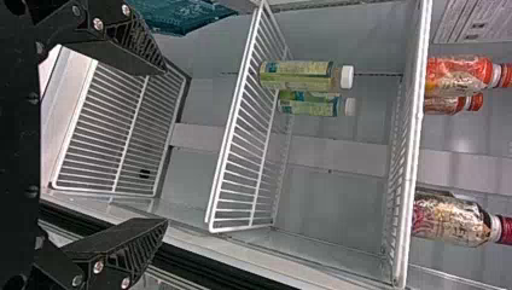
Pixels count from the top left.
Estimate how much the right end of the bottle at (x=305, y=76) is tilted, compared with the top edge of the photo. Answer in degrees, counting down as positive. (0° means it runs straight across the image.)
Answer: 2
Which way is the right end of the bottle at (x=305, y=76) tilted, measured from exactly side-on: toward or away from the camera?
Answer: Toward.
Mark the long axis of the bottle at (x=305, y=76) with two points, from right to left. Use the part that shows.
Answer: (x=353, y=78) and (x=259, y=75)
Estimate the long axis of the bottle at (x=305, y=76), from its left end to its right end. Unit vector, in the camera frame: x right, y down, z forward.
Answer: x=0.92, y=0.13, z=-0.37
